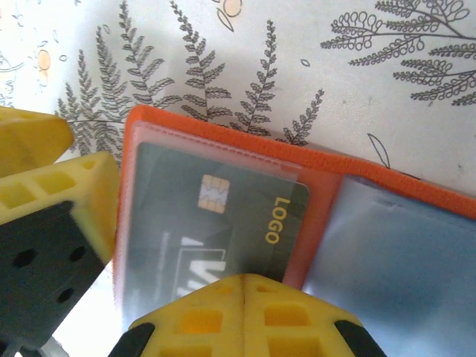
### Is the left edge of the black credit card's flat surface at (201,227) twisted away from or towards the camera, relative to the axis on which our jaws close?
away

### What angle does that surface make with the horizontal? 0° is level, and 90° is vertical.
16 deg

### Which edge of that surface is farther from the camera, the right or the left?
left

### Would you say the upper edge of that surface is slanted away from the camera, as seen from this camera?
no

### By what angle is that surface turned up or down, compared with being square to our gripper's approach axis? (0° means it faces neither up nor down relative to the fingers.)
up by 9 deg

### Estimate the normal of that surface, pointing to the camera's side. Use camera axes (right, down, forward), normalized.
(-0.26, 0.26, -0.93)

